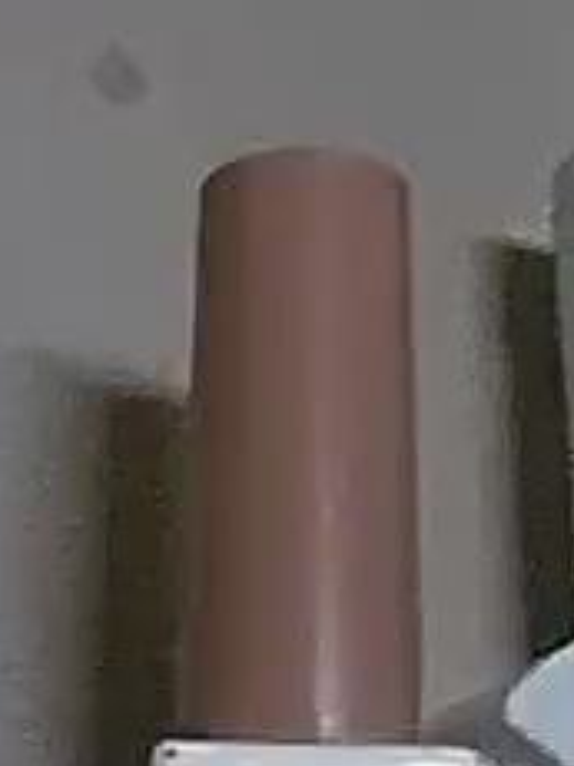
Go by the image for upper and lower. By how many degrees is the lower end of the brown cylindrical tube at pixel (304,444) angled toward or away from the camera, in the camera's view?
29 degrees toward
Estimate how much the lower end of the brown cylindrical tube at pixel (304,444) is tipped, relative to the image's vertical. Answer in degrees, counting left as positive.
0
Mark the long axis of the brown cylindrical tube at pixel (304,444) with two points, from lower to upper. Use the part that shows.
(305,738) and (303,150)
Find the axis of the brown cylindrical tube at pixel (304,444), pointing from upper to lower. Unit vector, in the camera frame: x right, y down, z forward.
(0.00, 0.87, -0.50)
